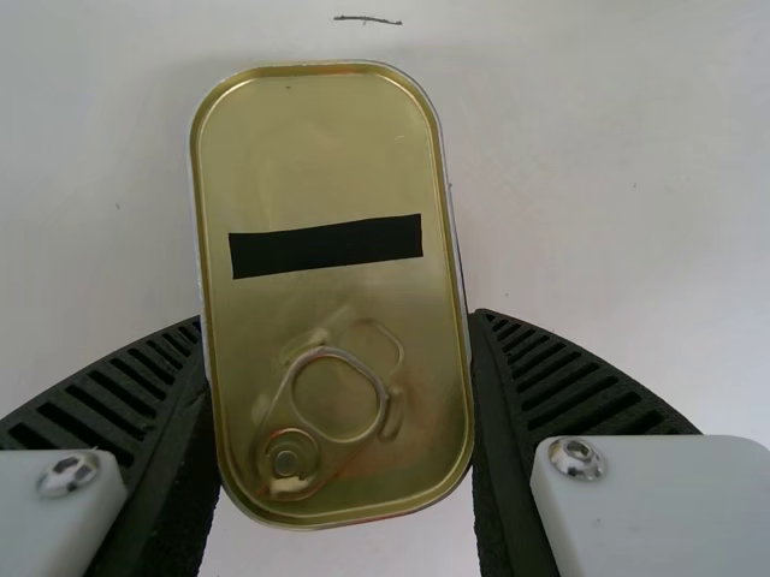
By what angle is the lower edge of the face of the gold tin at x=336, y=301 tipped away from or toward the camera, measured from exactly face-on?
3 degrees toward.
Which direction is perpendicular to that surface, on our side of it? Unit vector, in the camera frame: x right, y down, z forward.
x=0.15, y=-0.07, z=-0.99
